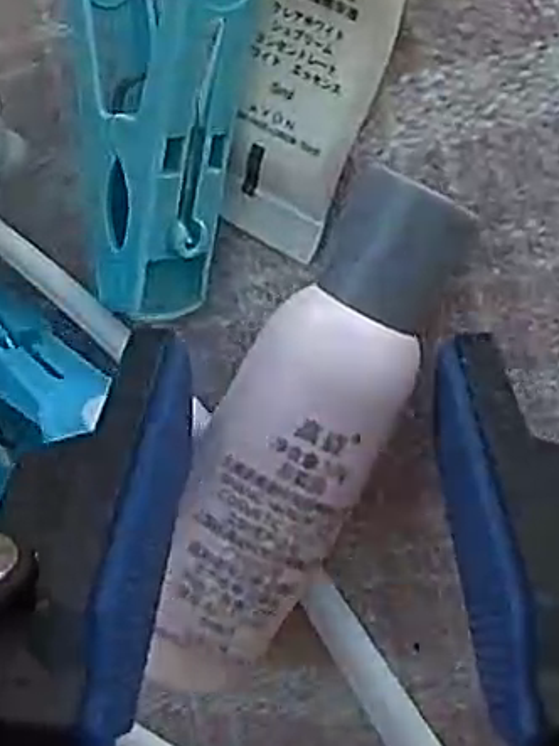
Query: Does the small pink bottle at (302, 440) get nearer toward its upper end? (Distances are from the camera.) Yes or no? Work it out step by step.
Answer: Ends: upper (420, 183); lower (178, 691)
Axis, lower to upper (right, down, forward): x=0.41, y=-0.90, z=-0.15
Result: yes
